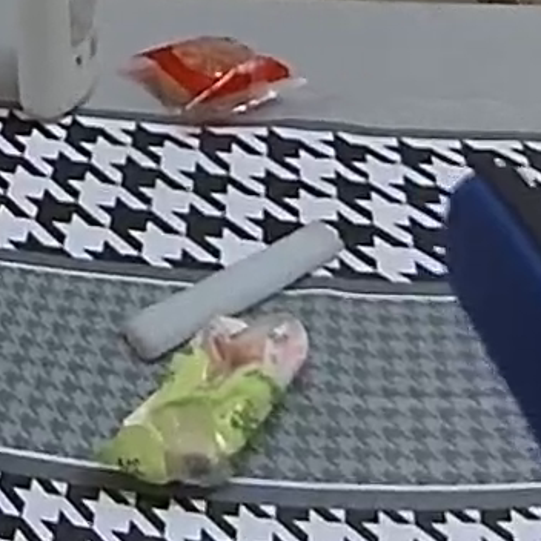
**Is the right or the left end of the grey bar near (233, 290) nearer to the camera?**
Left.

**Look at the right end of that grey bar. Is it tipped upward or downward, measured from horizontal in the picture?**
Up.

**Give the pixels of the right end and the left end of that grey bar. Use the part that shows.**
(338, 234) and (126, 342)

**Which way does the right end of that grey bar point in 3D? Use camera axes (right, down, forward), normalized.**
(0.75, -0.39, 0.54)

